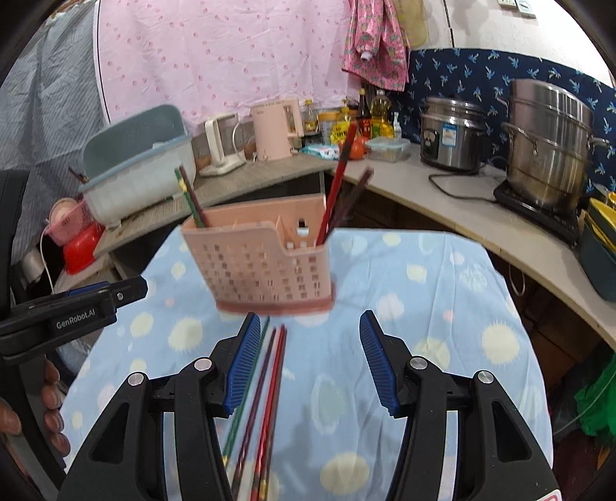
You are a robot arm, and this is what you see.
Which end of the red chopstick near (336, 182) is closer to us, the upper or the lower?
the upper end
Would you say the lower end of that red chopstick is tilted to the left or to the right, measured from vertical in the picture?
to the left
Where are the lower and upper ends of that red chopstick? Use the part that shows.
(318, 245) and (355, 121)
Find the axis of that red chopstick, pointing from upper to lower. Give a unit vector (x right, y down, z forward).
x=-0.21, y=0.78, z=0.59
